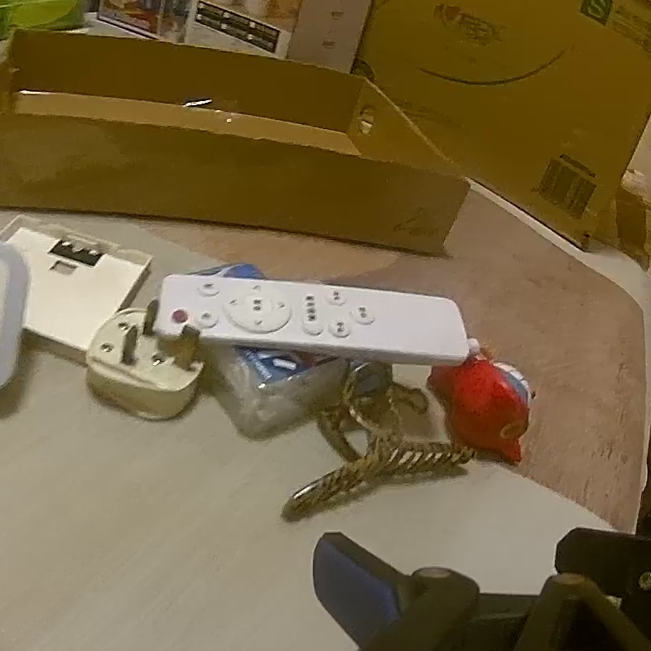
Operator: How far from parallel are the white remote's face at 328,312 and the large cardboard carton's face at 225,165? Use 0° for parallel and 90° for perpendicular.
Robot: 82 degrees.
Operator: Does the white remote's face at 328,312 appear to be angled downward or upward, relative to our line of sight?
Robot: Up.
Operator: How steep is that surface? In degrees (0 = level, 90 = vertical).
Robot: 13 degrees.
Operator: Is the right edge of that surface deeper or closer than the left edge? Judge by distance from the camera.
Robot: Deeper.
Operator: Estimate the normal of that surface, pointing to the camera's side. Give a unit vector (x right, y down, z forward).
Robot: x=0.21, y=-0.64, z=-0.74
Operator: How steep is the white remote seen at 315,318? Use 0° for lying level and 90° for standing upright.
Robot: 9 degrees.
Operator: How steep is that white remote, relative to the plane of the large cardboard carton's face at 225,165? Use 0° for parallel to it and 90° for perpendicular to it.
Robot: 14 degrees.
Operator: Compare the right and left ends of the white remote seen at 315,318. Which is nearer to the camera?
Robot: The left end.
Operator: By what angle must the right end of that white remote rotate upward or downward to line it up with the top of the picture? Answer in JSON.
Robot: {"turn": "up", "degrees": 7}
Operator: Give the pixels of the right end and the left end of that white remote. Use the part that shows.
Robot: 470,340 and 157,301
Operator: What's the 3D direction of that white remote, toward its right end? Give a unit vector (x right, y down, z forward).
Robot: x=0.98, y=0.11, z=0.17
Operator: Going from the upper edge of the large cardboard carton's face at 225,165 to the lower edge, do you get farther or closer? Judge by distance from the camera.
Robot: Farther.
